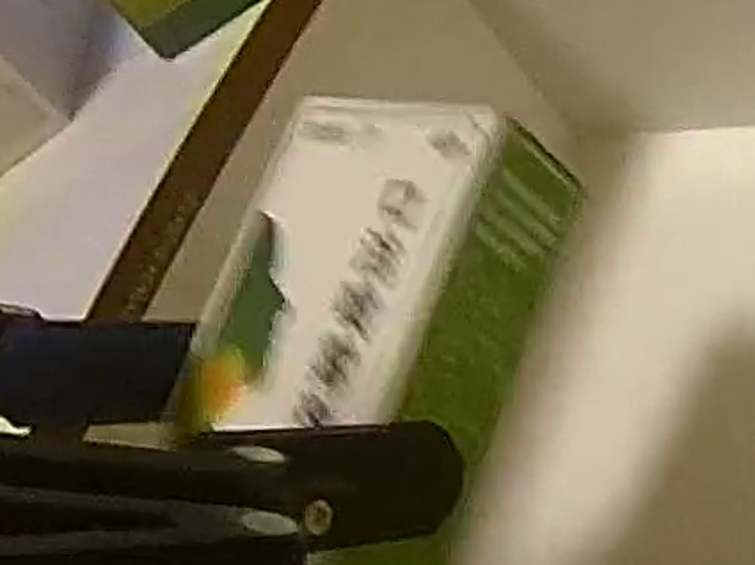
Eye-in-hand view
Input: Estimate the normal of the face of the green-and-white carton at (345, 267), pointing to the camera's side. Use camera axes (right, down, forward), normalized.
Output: x=-0.55, y=-0.47, z=-0.68
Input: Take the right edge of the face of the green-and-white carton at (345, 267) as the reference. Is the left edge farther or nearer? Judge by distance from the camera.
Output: farther
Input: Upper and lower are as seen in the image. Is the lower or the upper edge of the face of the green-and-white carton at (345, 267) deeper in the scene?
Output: the upper edge
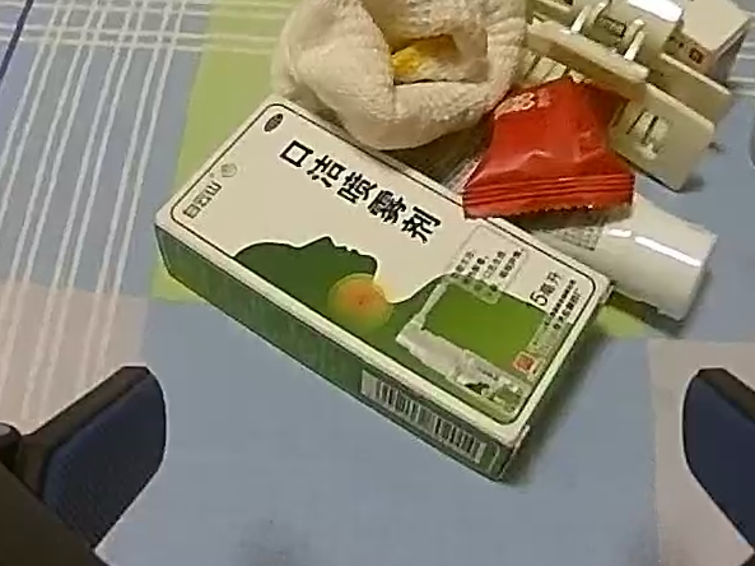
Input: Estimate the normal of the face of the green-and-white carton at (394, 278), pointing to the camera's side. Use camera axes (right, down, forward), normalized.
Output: x=0.02, y=-0.46, z=-0.89
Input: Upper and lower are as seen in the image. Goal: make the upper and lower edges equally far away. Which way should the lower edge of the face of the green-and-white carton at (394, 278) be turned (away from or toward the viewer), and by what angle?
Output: turn it 28 deg away from the viewer
